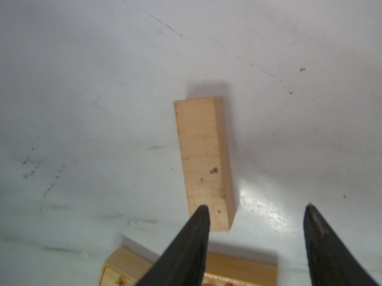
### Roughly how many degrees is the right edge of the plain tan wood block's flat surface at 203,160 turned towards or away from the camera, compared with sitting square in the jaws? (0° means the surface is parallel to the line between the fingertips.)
8 deg towards

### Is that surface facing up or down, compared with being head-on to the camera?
Down

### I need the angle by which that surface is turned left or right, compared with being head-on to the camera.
24 deg left

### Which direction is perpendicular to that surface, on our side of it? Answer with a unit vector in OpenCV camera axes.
x=-0.44, y=0.28, z=-0.85

